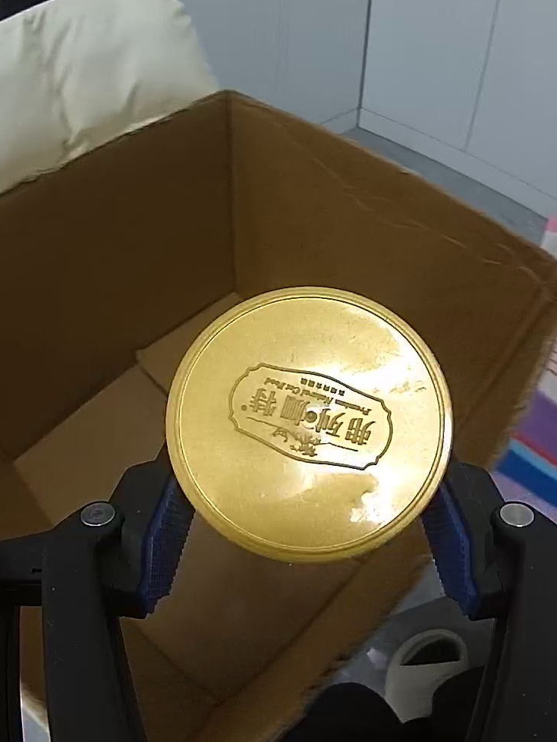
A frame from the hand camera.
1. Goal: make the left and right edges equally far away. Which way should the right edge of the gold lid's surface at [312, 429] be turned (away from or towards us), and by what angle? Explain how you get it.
Normal (right, down, forward): (0.00, -0.31, -0.95)
Result: Turn it 4° towards us
